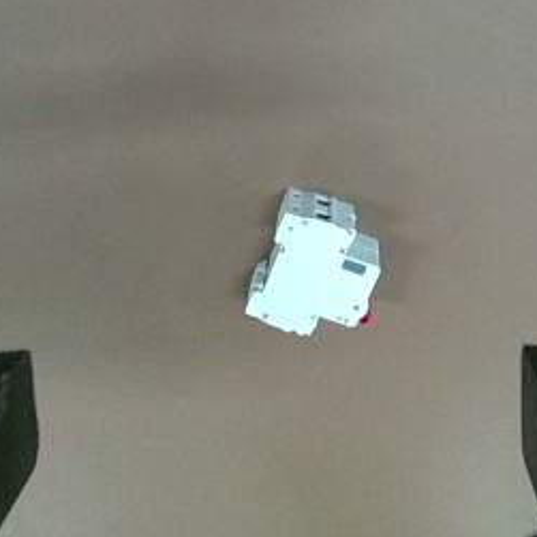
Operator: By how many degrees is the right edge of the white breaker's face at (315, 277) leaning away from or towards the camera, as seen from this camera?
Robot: 2° towards.
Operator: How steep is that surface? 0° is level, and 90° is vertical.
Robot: 1°.
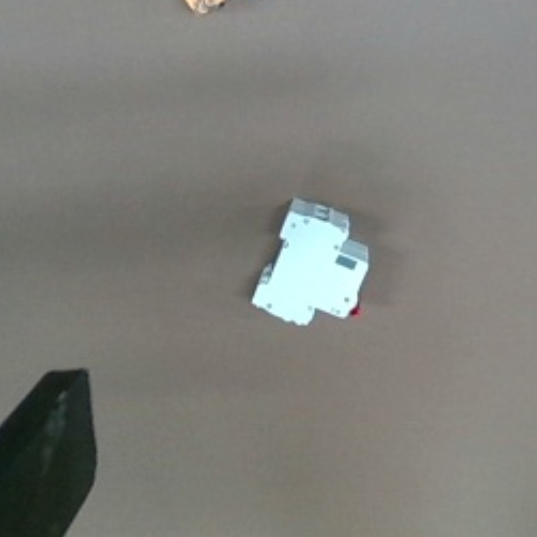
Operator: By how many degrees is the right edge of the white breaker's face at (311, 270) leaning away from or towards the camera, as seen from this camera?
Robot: 4° towards.
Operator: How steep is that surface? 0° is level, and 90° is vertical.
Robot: 1°.
